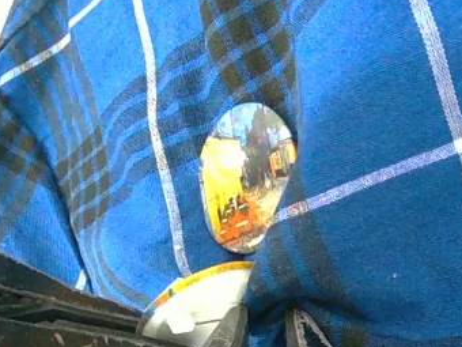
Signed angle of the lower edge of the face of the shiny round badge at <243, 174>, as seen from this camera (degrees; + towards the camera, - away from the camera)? 9
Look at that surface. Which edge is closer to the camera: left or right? Right
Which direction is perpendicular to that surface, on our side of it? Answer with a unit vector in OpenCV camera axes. (-0.66, -0.13, -0.74)
